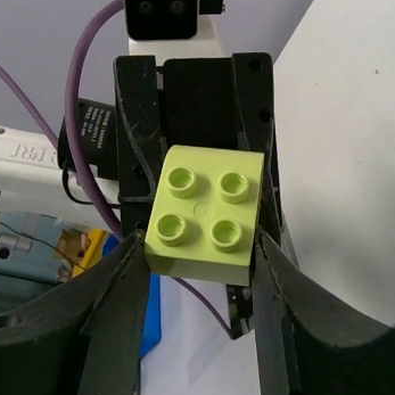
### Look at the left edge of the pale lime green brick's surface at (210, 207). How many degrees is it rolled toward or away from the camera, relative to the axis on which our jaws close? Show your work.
Normal (right, down, forward): [-0.05, -0.44, -0.90]
Line between the fingertips: [1.00, 0.01, -0.05]
Result: 1 deg away

